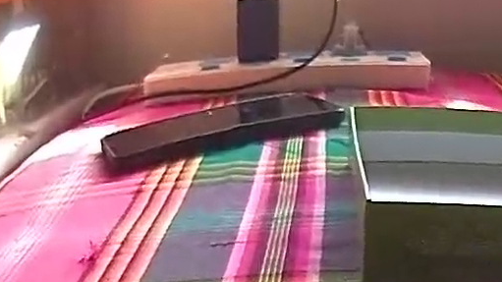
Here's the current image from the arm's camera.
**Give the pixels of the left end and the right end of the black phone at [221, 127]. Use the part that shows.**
[102, 158] and [342, 106]

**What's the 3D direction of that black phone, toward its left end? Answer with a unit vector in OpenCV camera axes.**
[-0.92, 0.17, -0.34]

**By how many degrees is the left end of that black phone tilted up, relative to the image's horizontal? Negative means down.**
-12

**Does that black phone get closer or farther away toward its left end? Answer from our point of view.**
Closer.

